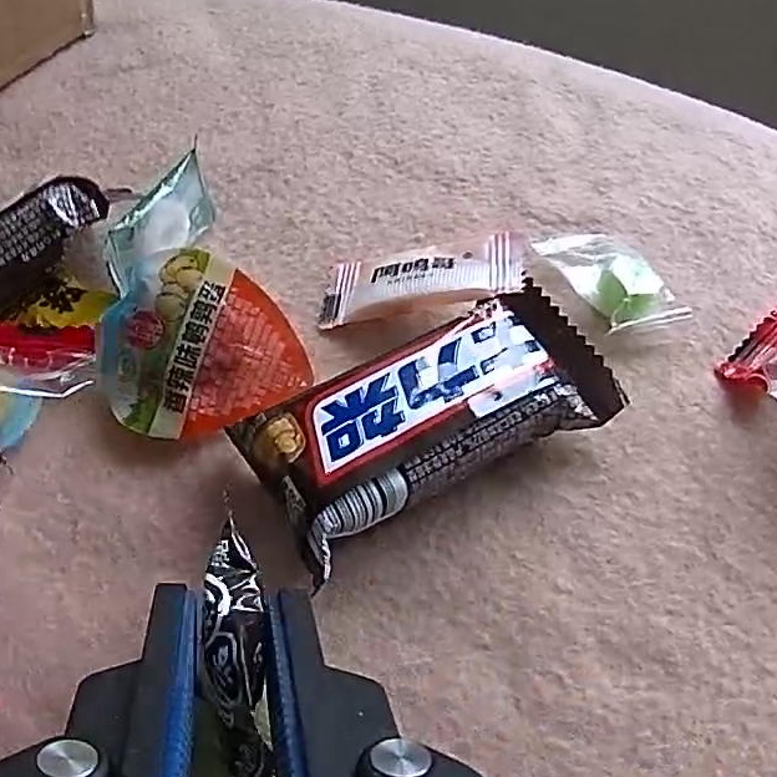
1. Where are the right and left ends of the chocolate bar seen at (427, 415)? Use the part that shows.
(592, 326) and (259, 500)
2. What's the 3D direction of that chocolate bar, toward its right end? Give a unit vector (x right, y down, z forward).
x=0.83, y=-0.41, z=0.37
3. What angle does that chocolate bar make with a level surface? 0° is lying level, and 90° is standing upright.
1°
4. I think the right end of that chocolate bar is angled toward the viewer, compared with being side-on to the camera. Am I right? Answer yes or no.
No
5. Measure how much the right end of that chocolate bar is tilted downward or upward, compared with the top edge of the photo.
27° up
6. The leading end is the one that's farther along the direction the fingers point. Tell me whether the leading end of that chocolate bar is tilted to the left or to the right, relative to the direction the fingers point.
Right
